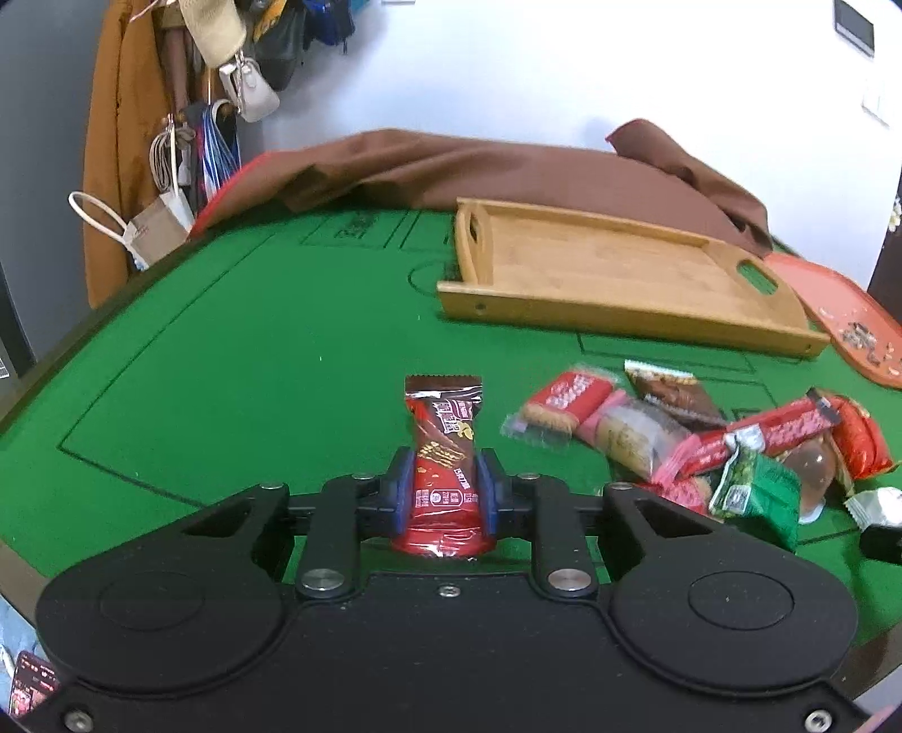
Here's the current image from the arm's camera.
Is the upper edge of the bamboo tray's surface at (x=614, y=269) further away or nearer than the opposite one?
Further away.
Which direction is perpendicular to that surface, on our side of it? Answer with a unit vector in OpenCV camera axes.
[0.06, -0.80, -0.59]
